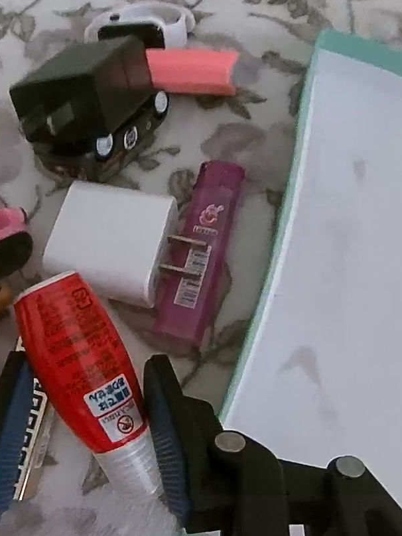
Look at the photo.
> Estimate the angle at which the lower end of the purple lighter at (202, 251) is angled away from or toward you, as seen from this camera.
Toward me by 24 deg.
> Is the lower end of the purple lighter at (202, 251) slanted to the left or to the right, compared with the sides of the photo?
To the left.
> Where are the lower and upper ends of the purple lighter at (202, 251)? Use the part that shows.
(175, 340) and (226, 161)
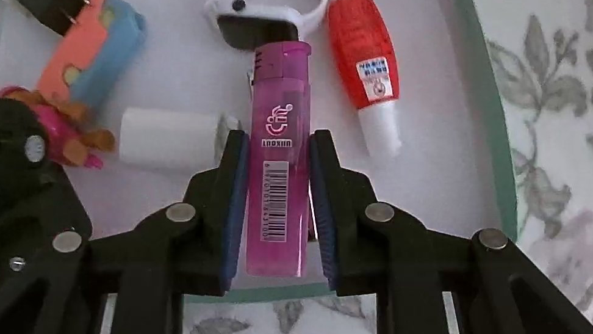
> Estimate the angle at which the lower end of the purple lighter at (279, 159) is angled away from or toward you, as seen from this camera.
Toward me by 2 deg.
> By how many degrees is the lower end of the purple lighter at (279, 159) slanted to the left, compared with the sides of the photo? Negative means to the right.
2
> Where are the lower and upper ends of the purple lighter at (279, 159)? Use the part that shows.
(275, 276) and (282, 41)
